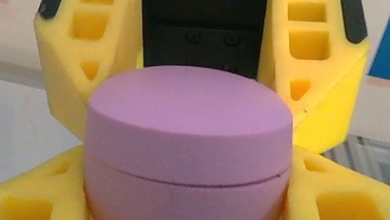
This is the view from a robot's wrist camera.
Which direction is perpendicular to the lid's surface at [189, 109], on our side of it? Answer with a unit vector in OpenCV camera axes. [0.08, -0.92, -0.38]
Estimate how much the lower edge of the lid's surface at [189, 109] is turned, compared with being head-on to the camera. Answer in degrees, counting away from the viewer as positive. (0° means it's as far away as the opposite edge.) -68
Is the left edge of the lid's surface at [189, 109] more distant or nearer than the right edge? Nearer.
